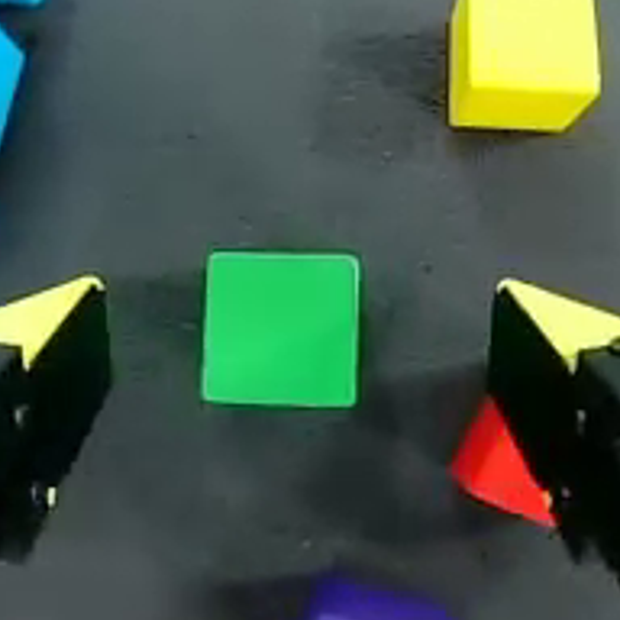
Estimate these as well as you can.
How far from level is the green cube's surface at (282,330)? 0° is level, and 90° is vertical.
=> 0°
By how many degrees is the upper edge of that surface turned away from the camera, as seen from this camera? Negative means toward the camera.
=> 1
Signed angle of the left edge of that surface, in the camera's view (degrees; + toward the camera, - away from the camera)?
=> -5
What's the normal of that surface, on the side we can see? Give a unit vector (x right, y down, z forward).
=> x=-0.04, y=-0.04, z=-1.00
